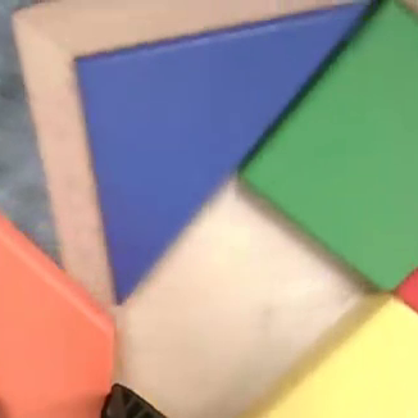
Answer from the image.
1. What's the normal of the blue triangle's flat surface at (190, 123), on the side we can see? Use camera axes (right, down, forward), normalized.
(0.05, 0.27, -0.96)
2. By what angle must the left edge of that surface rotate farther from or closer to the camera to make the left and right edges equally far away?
Turn it 1 degree farther from the camera
